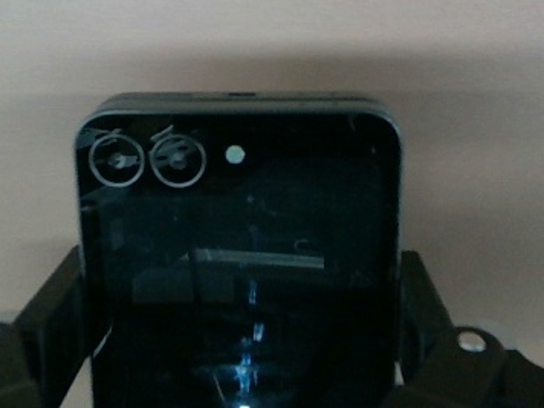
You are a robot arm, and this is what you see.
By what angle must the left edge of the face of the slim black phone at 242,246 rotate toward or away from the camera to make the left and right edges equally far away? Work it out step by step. Normal (right, down, forward): x=-0.01, y=0.35, z=-0.94
Result: turn it toward the camera by 4°
